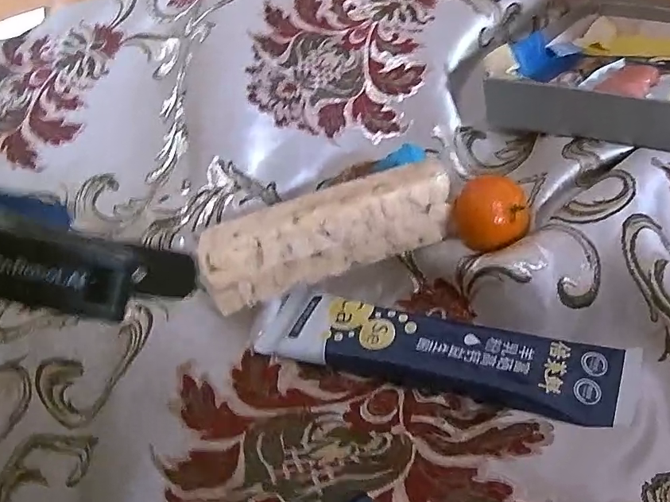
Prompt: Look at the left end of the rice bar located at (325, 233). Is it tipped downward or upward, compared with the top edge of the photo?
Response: downward

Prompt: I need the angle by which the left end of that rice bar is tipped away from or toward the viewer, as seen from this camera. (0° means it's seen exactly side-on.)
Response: away from the viewer by 5°

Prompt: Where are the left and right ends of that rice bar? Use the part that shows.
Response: (199, 280) and (455, 192)

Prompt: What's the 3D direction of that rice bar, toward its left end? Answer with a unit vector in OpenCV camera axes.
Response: [-0.95, 0.30, 0.08]

